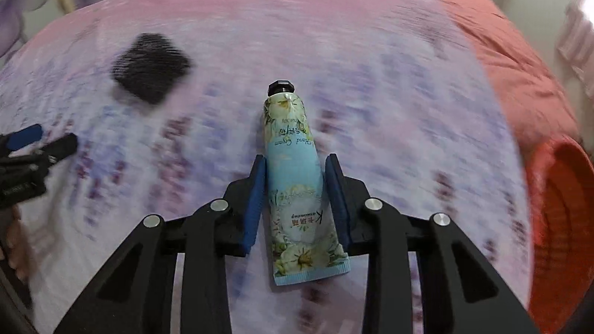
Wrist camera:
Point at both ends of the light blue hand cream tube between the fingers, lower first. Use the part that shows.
(312, 281) and (279, 81)
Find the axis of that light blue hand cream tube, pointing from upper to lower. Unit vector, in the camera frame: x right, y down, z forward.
(0.15, 0.92, -0.37)
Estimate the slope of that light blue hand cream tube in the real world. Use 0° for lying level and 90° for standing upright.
2°.
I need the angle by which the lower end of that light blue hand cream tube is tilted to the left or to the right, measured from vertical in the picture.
Right by 9°.
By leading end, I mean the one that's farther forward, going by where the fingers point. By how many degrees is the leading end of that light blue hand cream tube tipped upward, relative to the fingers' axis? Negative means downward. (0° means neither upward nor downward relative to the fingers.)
38
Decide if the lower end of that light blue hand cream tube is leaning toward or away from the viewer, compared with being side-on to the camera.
Toward.
